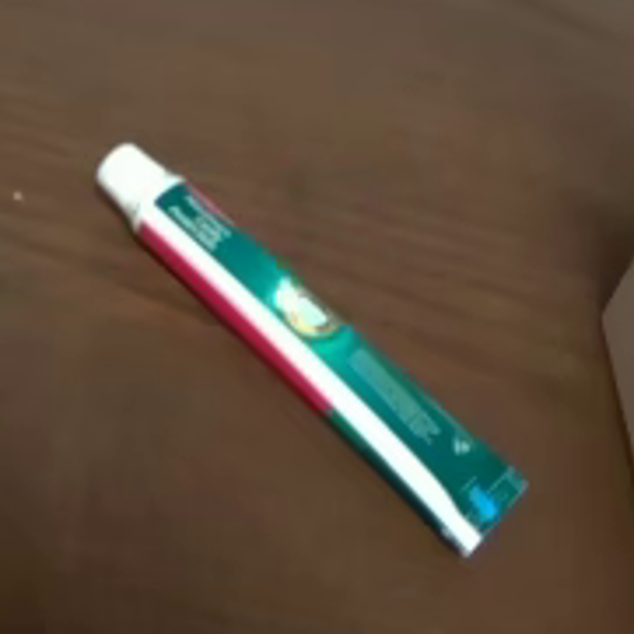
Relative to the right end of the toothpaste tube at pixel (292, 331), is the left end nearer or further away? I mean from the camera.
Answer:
Further away
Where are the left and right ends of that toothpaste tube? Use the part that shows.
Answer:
(107, 158) and (498, 522)
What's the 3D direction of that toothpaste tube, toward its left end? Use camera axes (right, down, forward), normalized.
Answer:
[-0.73, -0.65, 0.21]
